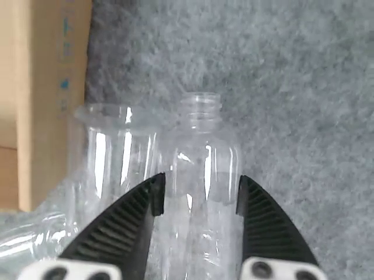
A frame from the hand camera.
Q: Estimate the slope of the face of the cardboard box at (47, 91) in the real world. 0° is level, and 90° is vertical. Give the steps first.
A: Normal (right, down, forward): x=0.98, y=0.18, z=0.05
Up: x=0.01, y=0.25, z=-0.97
Result: 90 degrees
